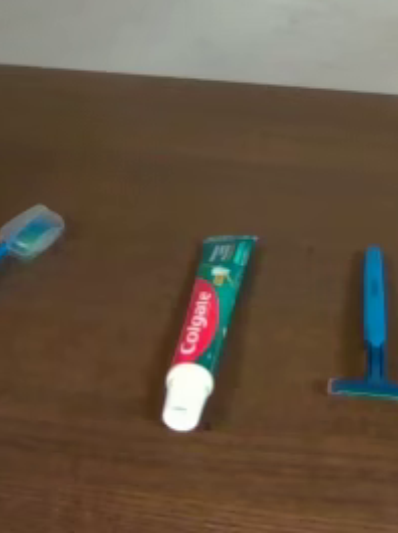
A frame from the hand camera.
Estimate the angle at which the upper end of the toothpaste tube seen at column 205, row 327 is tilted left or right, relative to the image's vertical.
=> 16° right
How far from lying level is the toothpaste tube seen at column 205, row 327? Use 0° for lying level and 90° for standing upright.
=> 2°
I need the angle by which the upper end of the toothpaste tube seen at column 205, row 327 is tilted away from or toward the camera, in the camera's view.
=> 49° away
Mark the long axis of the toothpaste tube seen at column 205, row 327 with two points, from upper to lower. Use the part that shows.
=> column 233, row 231 and column 175, row 429
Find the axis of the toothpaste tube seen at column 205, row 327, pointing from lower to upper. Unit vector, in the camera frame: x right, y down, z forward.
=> x=0.19, y=-0.58, z=0.79
